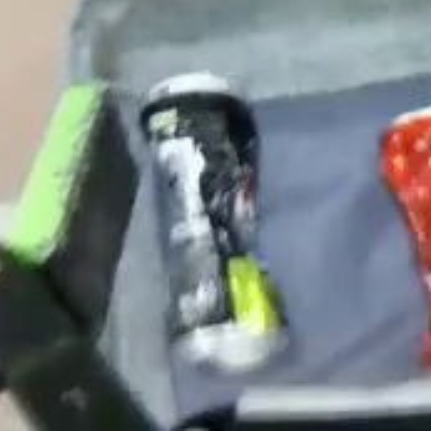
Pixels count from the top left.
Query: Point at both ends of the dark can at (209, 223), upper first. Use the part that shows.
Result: (193, 74) and (229, 372)
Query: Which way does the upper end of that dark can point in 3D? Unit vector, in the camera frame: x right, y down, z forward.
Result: (-0.10, -0.92, 0.37)
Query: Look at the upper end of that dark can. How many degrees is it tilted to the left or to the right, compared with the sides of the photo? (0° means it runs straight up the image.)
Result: left by 7 degrees
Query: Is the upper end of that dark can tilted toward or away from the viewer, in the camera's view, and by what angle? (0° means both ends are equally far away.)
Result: away by 22 degrees
